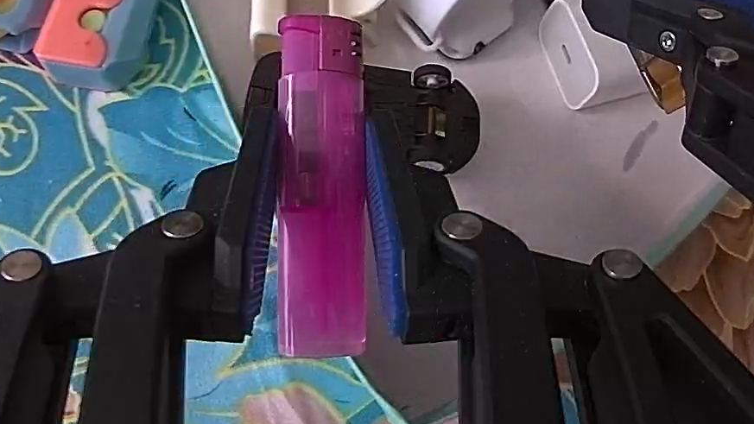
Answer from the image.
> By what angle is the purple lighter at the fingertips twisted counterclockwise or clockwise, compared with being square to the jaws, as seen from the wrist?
CW by 2 degrees.
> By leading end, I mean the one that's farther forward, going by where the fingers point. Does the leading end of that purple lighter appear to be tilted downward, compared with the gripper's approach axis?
No.
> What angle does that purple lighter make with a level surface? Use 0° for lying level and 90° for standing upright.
14 degrees.
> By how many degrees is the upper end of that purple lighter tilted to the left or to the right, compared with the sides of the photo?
Right by 2 degrees.
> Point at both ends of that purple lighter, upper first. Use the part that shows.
x=326, y=14 and x=316, y=356
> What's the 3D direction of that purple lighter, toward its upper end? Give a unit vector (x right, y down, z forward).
x=0.01, y=-1.00, z=-0.03
